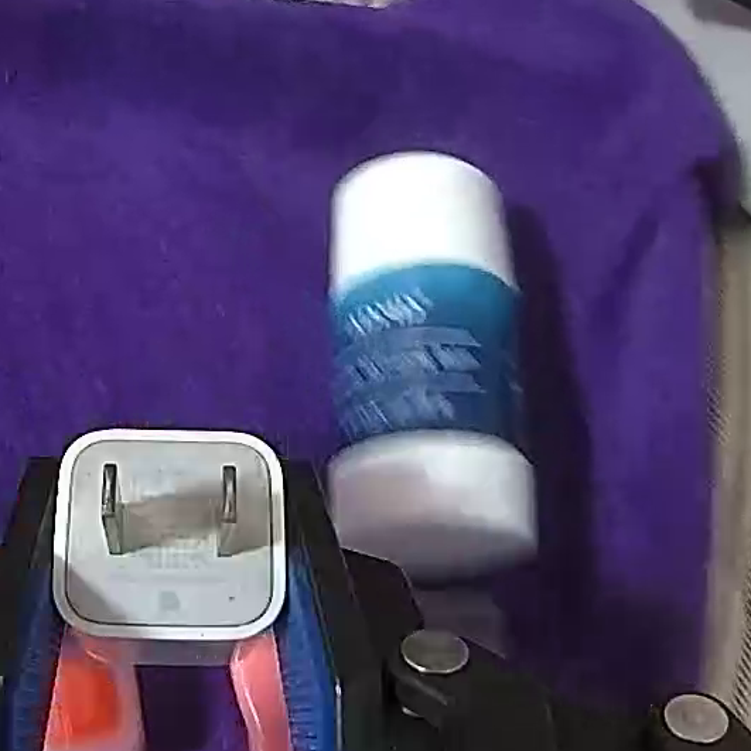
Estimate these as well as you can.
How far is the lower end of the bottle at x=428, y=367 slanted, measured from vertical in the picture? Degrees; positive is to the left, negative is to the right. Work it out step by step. Ends: lower x=422, y=585; upper x=422, y=149
Result: 0
